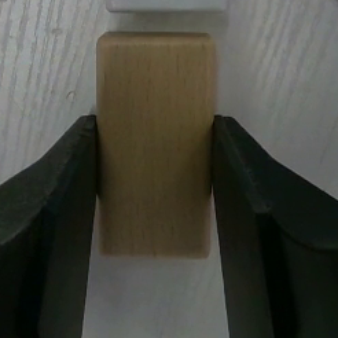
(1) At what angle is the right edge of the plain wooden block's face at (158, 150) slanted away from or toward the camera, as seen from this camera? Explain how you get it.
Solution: Normal (right, down, forward): [-0.03, 0.28, -0.96]
Result: 3 degrees toward.
